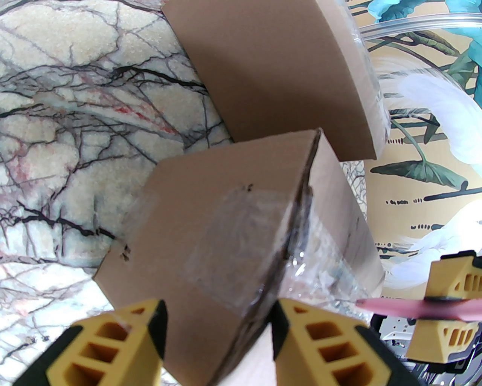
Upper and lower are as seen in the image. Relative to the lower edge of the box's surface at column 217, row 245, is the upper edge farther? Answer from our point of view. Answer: Yes.
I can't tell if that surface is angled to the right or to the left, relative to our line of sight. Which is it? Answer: To the left.
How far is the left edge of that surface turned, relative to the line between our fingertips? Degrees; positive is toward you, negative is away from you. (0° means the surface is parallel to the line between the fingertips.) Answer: -42
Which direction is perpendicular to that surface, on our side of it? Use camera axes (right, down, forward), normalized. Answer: [-0.60, -0.53, -0.60]
